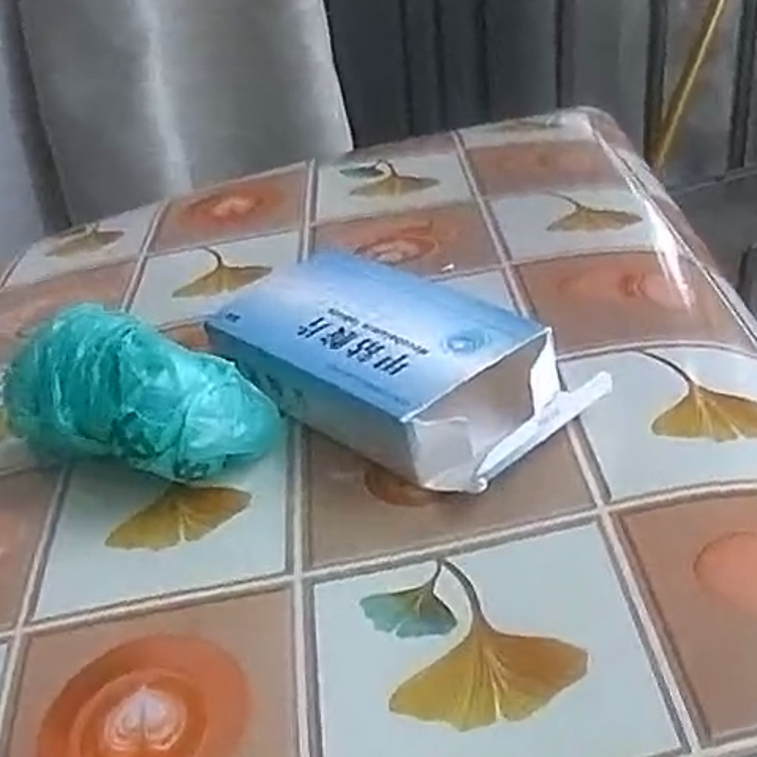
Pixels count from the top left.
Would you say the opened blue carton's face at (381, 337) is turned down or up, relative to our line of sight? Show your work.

Normal (right, down, forward): x=-0.19, y=-0.82, z=-0.53
Result: Up.

